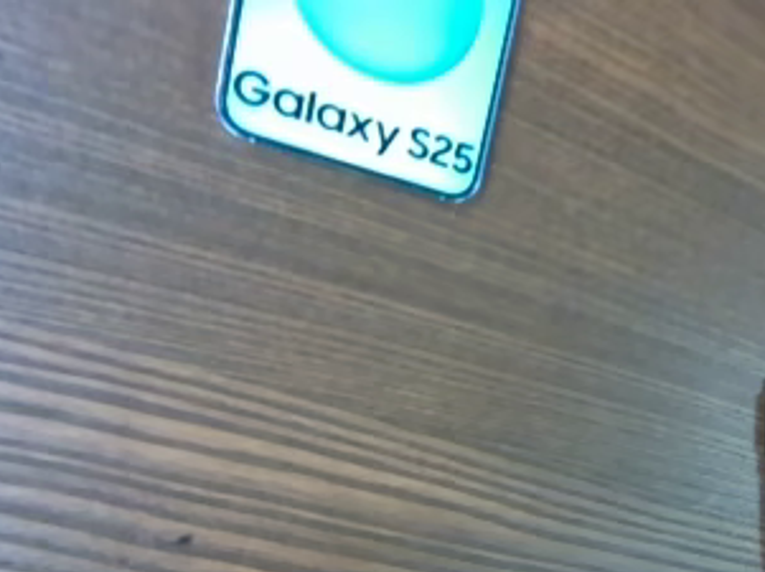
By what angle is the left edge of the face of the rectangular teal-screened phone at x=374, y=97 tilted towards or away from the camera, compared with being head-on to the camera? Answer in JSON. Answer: {"direction": "towards", "degrees": 8}
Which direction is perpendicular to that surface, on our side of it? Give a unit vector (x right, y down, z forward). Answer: [0.14, 0.07, -0.99]
